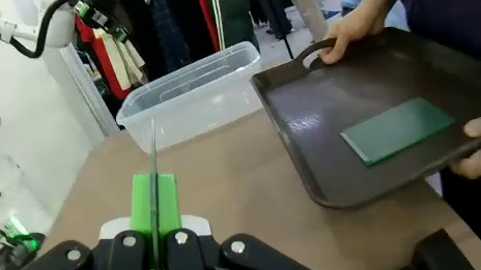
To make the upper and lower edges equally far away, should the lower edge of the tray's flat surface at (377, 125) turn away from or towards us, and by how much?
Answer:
turn it away from us by 59°
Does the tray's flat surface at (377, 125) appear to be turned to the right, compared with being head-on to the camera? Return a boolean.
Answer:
false
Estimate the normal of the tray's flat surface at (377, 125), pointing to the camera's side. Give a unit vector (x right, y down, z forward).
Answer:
[-0.38, -0.83, -0.41]
